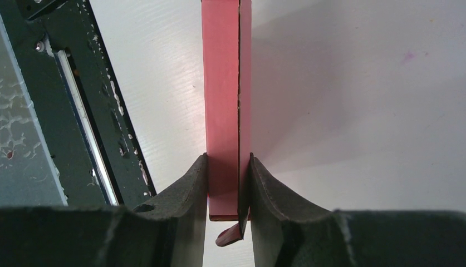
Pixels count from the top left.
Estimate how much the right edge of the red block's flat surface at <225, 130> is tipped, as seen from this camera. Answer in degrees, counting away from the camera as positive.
-16
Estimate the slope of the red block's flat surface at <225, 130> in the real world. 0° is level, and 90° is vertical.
1°.
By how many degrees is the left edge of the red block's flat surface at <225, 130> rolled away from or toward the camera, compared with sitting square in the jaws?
15° away from the camera.
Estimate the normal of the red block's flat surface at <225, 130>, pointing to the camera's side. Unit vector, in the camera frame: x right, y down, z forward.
x=-0.25, y=0.10, z=-0.96
